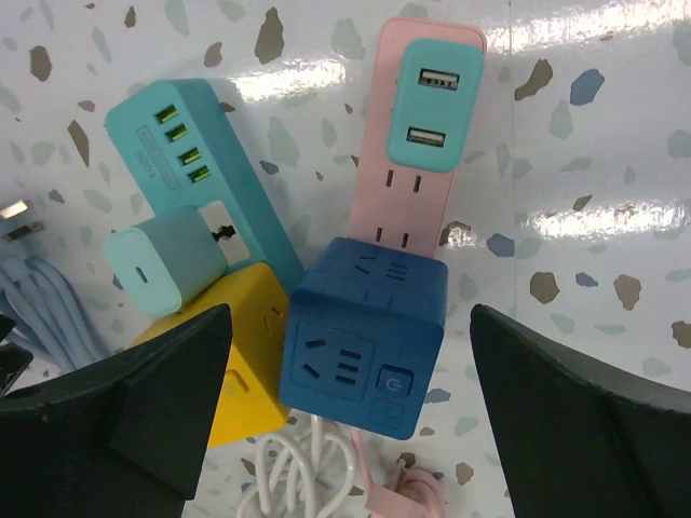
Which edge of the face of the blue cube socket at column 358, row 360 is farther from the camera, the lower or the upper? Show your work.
Normal (right, down, forward): [-0.24, 0.36, -0.90]
Result: lower
